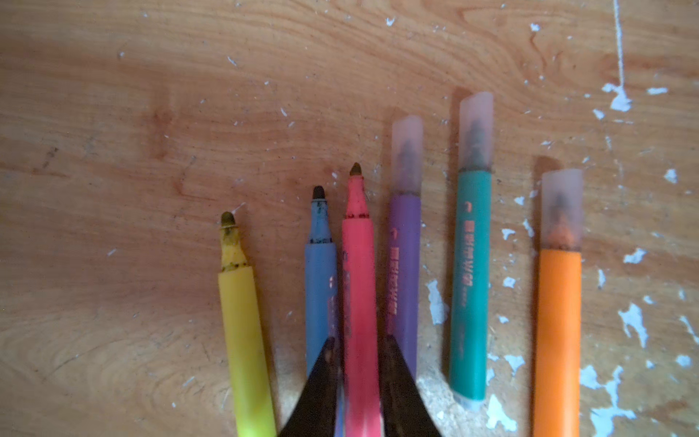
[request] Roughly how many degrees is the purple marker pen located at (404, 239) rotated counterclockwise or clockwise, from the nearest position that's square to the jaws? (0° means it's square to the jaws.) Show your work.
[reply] Ends: upper (407, 115); lower (400, 376)
Axis, lower to upper (right, down, forward): (0.06, -0.99, 0.09)
Fingers: (0.01, -0.47, 0.88)
Result: 4 deg clockwise.
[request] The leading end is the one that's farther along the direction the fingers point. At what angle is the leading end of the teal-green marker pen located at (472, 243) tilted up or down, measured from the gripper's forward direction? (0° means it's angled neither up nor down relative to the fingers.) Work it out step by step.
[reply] Ends: upper (478, 93); lower (466, 408)
Axis, lower to upper (right, down, forward): (0.09, -0.99, 0.07)
Fingers: (0.01, -0.47, 0.88)
Result: 58 deg up.
